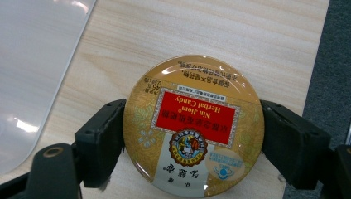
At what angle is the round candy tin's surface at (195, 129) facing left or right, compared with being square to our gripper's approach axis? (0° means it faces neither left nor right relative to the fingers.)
1 degree left.
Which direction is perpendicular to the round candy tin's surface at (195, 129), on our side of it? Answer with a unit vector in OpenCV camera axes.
(0.00, -0.10, -1.00)
